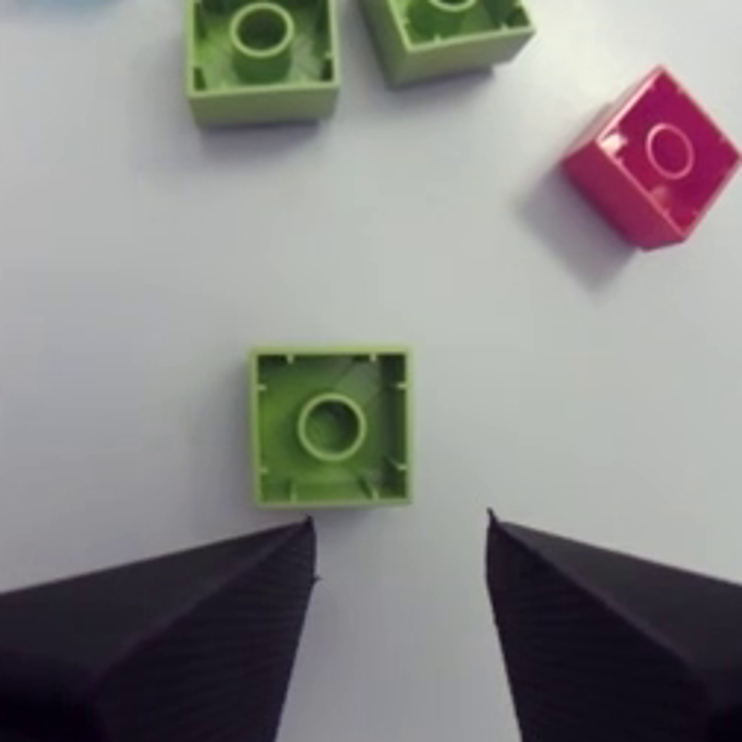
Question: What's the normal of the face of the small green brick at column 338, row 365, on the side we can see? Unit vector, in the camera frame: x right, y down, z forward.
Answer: (0.08, -0.04, -1.00)

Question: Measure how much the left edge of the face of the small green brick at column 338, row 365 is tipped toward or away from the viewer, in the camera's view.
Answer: 2 degrees toward

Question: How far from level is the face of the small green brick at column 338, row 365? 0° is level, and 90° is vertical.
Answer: 5 degrees

